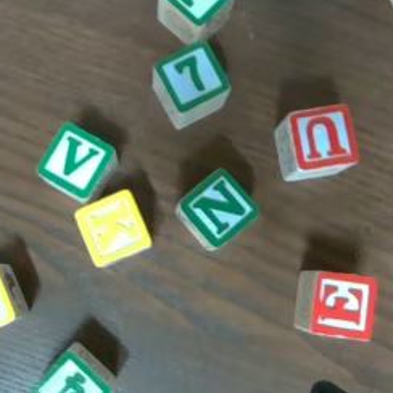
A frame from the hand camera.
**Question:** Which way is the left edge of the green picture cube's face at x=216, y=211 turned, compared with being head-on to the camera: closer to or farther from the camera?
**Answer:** Closer to the camera.

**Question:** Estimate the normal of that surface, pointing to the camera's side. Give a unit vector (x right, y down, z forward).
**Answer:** (0.12, -0.15, -0.98)

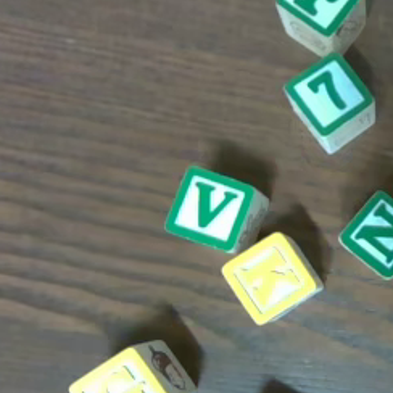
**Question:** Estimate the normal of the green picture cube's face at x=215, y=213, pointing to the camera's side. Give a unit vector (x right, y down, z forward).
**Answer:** (-0.31, -0.17, -0.94)

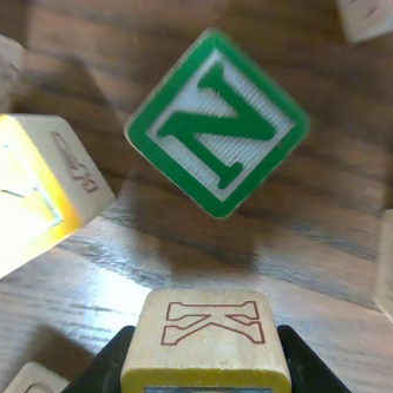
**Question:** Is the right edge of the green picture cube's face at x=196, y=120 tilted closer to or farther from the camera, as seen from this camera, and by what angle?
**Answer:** 3 degrees closer to the camera.

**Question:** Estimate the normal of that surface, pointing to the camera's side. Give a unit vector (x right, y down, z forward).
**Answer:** (-0.05, 0.16, -0.99)

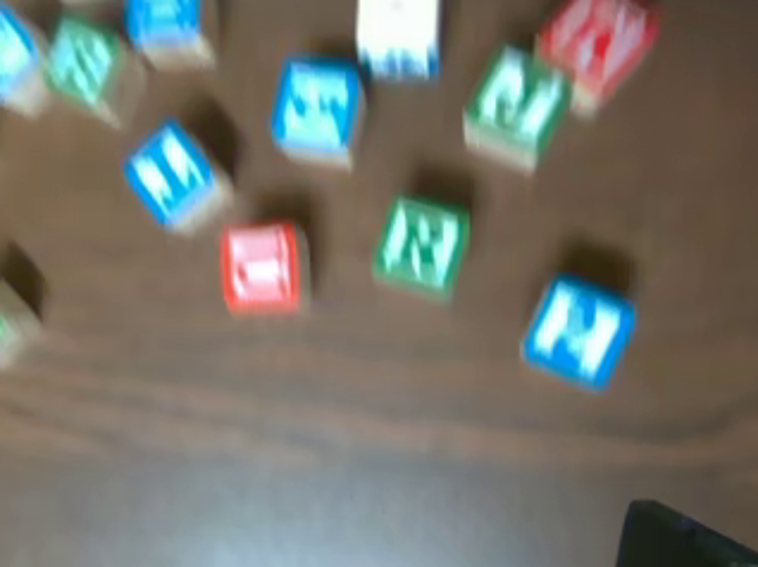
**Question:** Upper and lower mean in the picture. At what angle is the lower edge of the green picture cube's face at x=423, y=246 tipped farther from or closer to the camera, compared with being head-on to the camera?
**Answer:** 3 degrees closer to the camera.

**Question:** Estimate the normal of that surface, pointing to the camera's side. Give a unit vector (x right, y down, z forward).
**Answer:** (-0.11, 0.00, -0.99)

